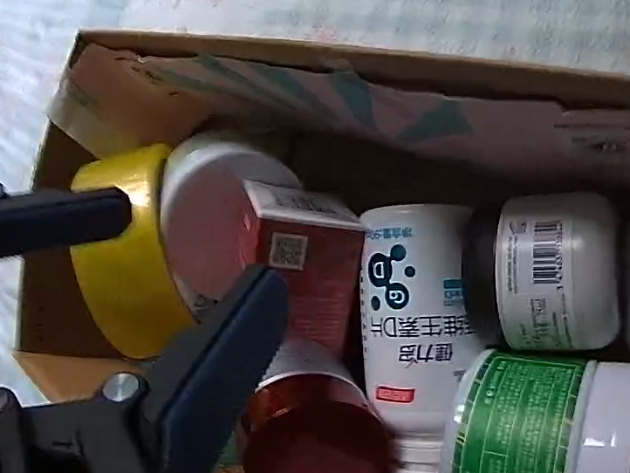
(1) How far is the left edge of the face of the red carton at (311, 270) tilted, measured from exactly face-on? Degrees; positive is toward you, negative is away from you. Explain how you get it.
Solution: Normal (right, down, forward): x=0.18, y=0.29, z=-0.94
Result: 11
